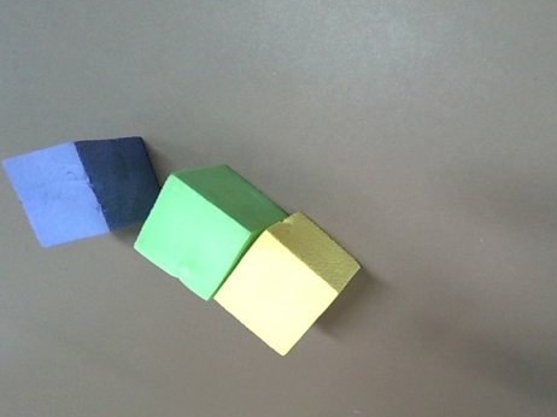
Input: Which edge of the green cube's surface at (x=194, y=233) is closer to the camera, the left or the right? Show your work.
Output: Normal (right, down, forward): (-0.38, 0.21, -0.90)
Result: the right edge
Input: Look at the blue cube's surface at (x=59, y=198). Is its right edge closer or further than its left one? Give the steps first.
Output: Normal (right, down, forward): (-0.40, 0.20, -0.90)
Result: closer
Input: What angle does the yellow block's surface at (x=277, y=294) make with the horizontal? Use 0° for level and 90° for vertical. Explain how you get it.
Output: Normal (right, down, forward): (-0.40, 0.19, -0.90)
Up: (-0.41, 0.20, -0.89)
Result: 1 degree
